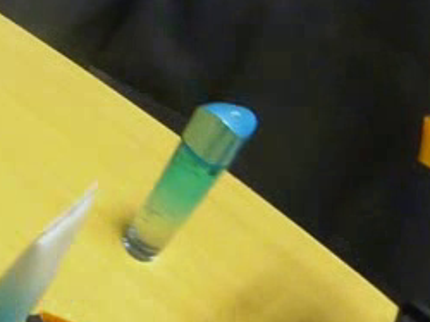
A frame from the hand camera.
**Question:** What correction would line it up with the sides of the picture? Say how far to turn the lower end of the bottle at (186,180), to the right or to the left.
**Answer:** Turn it right by 35°

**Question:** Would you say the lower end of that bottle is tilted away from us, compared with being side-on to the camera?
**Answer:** Yes

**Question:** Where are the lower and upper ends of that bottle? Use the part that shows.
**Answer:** (130,254) and (236,103)

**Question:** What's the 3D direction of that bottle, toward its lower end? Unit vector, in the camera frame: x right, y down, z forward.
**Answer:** (-0.49, 0.78, 0.39)

